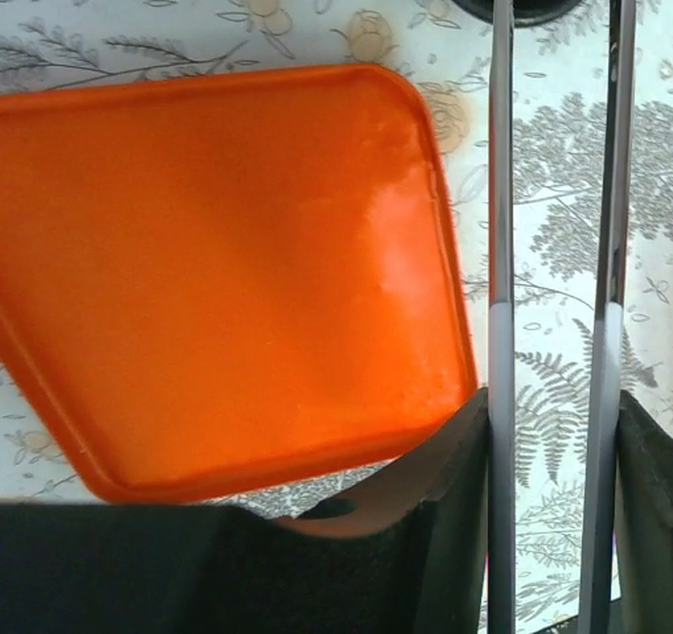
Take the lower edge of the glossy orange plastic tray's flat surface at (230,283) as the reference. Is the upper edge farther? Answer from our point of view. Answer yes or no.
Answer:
No
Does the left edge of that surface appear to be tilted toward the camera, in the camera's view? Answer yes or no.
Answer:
No
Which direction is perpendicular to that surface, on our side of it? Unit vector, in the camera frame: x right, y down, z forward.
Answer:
x=-0.10, y=0.43, z=-0.90
